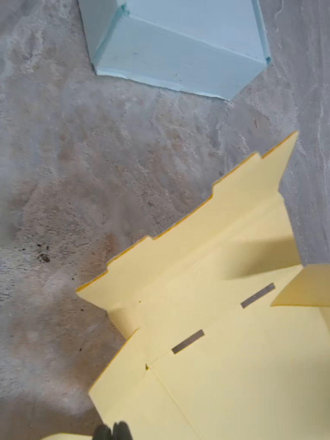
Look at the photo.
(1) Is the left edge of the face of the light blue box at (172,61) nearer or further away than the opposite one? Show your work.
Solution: Normal (right, down, forward): [0.28, 0.93, -0.22]
Result: Nearer
